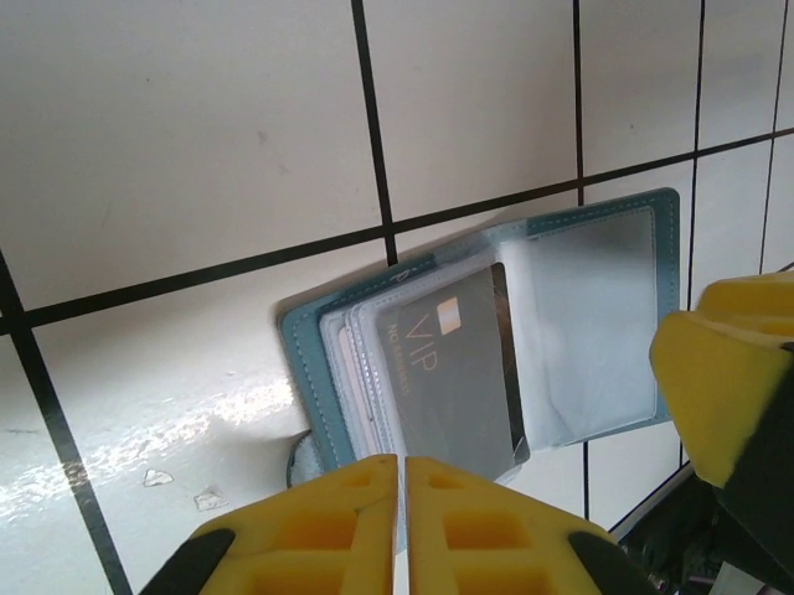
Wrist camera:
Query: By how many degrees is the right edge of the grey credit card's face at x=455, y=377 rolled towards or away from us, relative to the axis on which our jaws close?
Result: 35° away from us
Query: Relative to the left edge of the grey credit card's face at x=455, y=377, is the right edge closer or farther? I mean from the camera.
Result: farther
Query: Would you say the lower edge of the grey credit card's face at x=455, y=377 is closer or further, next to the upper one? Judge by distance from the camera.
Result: further
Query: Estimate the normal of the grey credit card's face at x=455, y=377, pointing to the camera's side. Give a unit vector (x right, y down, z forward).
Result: x=0.57, y=0.17, z=-0.80
